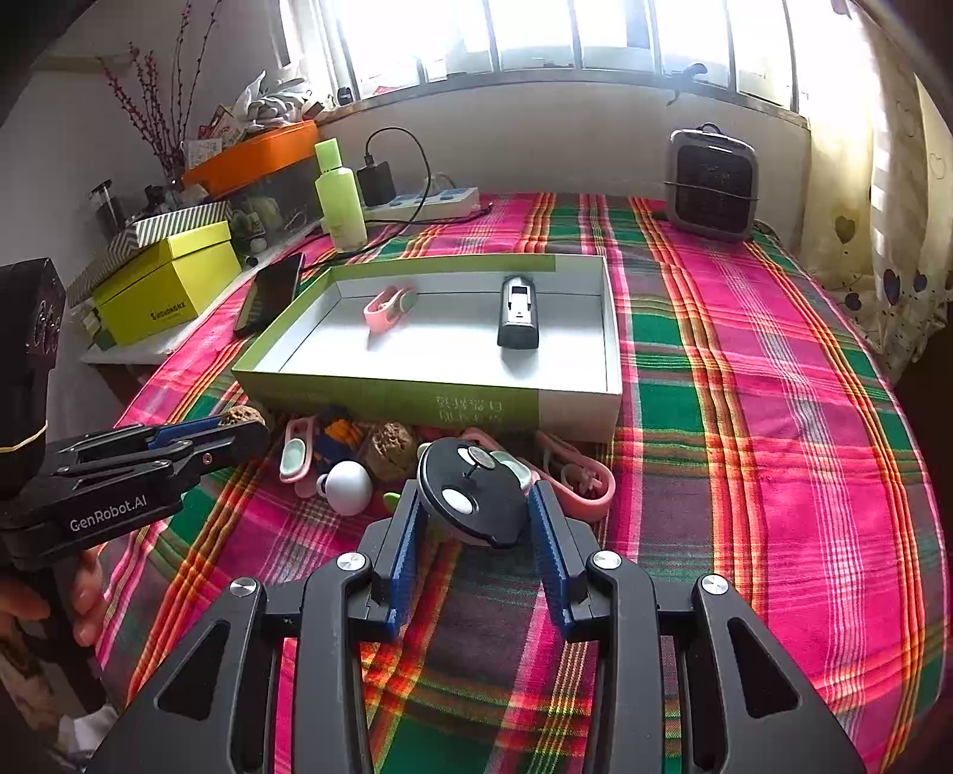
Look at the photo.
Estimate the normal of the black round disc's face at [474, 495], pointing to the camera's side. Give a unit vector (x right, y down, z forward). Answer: (0.47, -0.76, -0.46)
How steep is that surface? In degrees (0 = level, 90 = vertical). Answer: 38°.
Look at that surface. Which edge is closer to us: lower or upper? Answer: Lower.
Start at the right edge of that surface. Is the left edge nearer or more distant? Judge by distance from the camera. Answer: Nearer.
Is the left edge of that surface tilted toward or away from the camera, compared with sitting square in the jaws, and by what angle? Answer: 28° toward.
